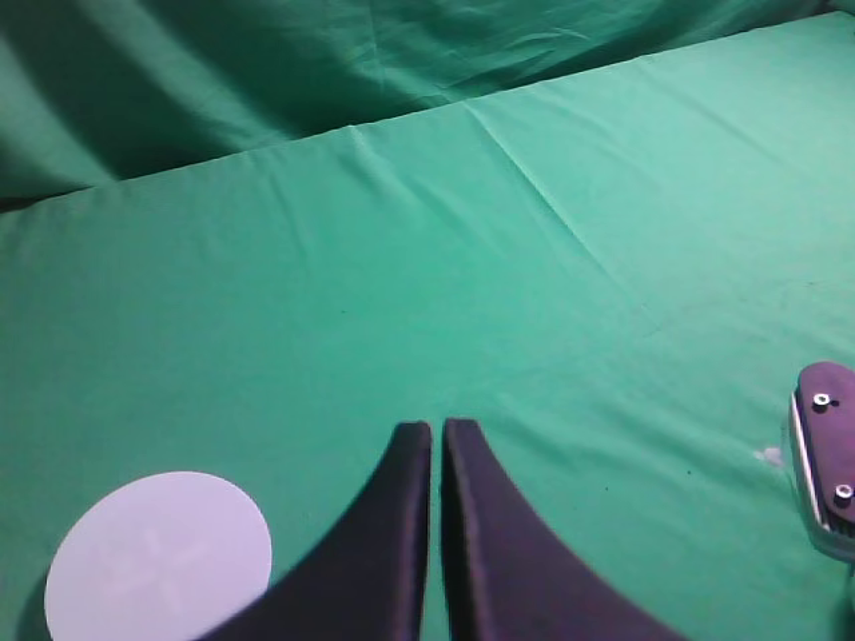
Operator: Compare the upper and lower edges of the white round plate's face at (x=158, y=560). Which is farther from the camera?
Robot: The upper edge
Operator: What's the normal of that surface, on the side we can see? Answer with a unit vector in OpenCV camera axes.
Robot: (0.08, -0.66, -0.75)
